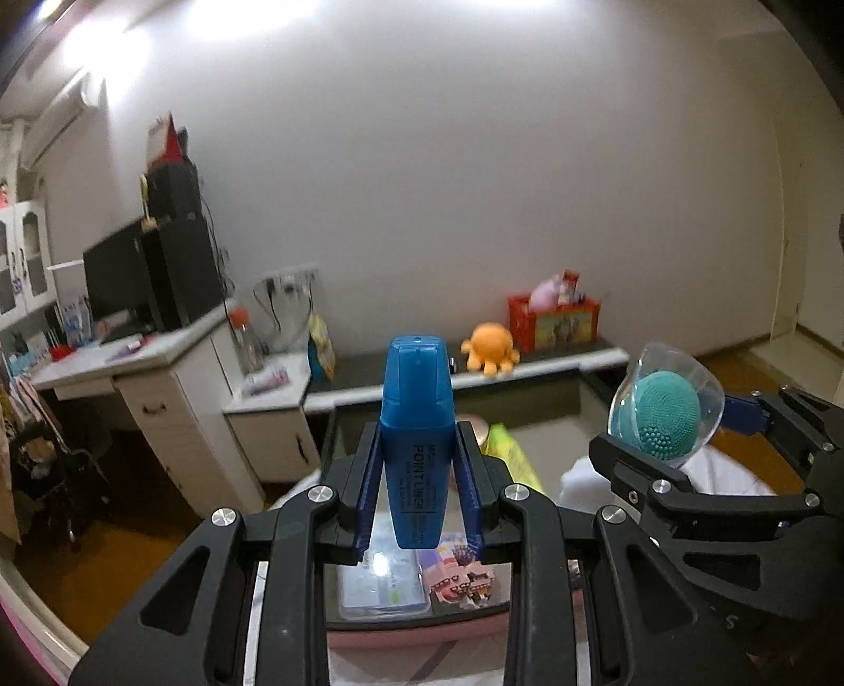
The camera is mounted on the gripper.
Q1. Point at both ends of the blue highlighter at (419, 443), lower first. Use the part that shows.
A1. (419, 549) and (418, 336)

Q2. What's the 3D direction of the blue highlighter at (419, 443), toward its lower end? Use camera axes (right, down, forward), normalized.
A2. [0.01, 0.96, 0.29]

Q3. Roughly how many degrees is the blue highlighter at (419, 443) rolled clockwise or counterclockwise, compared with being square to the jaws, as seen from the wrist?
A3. 1 deg counterclockwise

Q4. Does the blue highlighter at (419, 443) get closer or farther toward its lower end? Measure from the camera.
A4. Farther

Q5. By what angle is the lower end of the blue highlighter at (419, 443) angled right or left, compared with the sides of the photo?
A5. 0 deg

